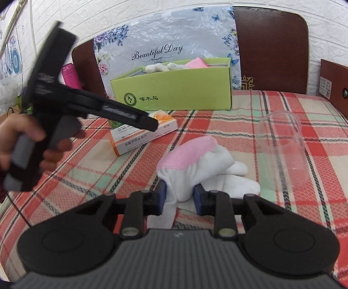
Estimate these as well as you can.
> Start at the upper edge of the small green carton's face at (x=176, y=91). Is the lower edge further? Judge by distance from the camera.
yep
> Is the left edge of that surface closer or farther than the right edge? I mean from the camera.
farther
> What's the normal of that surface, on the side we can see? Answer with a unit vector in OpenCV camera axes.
(-0.32, 0.62, -0.72)
